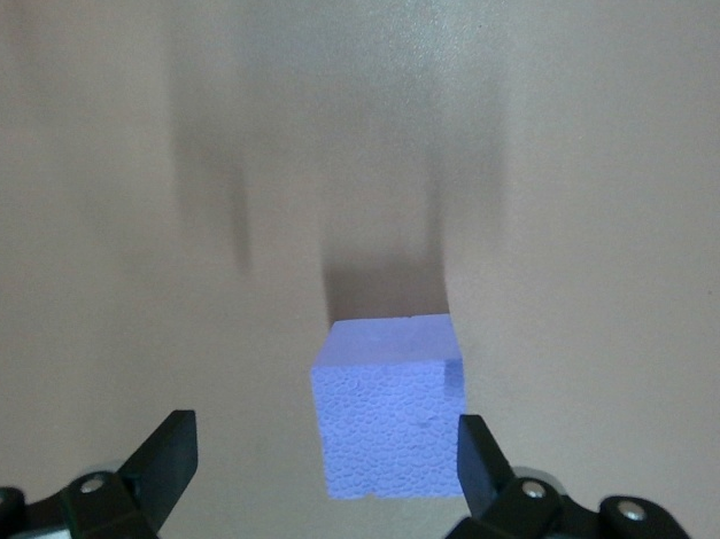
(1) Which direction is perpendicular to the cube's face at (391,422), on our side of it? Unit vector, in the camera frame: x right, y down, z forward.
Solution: x=-0.11, y=0.21, z=-0.97
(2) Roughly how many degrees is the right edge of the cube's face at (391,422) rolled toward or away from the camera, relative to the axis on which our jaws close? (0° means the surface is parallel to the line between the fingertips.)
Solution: 7 degrees toward the camera
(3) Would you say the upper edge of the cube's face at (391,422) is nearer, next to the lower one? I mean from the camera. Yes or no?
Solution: yes
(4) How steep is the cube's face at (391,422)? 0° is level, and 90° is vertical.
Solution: 1 degree
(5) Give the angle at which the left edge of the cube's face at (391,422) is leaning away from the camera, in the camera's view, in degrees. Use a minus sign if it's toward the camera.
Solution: 3
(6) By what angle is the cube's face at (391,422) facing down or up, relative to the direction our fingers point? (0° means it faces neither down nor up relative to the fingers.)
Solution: 7 degrees down
